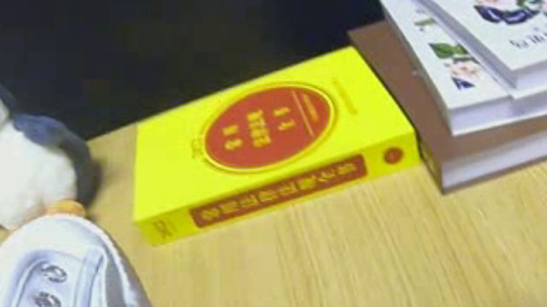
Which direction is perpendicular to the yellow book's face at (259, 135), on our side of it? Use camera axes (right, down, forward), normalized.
(-0.30, -0.75, -0.59)
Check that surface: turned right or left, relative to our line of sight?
Left.
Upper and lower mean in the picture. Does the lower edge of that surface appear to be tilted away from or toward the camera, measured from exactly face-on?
Toward the camera.
